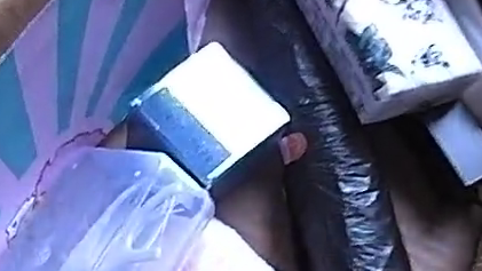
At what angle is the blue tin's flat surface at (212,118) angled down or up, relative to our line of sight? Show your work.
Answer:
Normal (right, down, forward): x=0.17, y=-0.41, z=-0.90
Result: Up by 26°.
